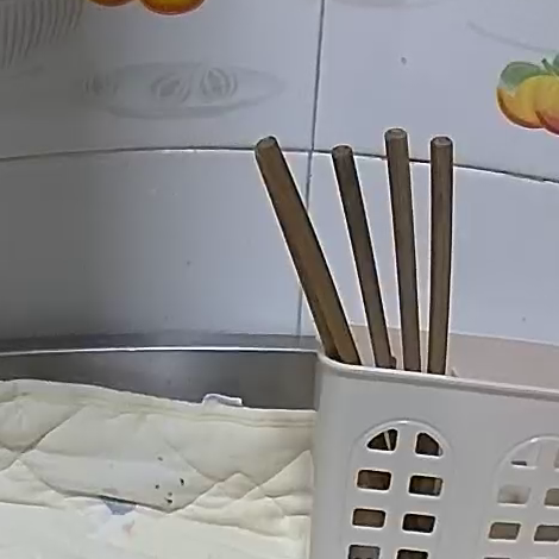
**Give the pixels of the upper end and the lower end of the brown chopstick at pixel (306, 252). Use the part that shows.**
(263, 138) and (346, 368)

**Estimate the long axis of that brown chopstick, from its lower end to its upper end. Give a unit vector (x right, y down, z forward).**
(-0.30, -0.79, -0.53)

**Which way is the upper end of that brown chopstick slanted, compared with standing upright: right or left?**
Left.

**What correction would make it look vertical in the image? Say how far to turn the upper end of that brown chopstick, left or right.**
Turn it 20° right.

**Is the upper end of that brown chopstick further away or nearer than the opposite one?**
Nearer.

